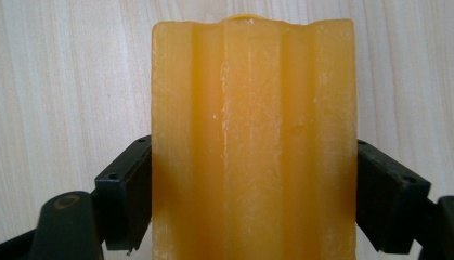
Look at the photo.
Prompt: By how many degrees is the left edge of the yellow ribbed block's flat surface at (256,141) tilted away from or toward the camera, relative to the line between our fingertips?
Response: away by 2 deg

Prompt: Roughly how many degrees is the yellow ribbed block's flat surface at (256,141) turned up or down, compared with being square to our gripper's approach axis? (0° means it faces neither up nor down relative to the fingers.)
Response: up by 18 deg

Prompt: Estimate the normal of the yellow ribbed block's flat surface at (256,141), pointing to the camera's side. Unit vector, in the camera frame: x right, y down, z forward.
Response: [-0.01, -0.02, -1.00]

